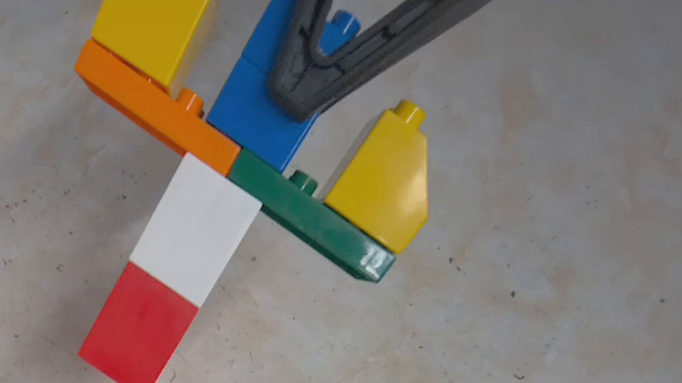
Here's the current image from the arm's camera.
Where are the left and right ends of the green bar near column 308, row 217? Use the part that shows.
column 235, row 160 and column 383, row 275
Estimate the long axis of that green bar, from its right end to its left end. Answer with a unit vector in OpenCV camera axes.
[-0.79, -0.61, -0.04]
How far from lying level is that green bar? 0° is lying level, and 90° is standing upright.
8 deg
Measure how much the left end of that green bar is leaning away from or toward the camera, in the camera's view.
Toward by 1 deg
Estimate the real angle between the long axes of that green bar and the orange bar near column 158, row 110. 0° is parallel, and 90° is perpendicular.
8 deg
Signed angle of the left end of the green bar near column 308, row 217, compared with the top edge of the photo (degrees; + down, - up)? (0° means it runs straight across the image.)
-38
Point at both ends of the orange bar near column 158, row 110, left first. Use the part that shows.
column 79, row 56 and column 234, row 163
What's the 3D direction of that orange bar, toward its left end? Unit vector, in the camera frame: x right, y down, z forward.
[-0.80, -0.57, -0.18]
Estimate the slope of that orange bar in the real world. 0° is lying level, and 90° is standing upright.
12 deg
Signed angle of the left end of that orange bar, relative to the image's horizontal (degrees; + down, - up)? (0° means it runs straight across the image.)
-35
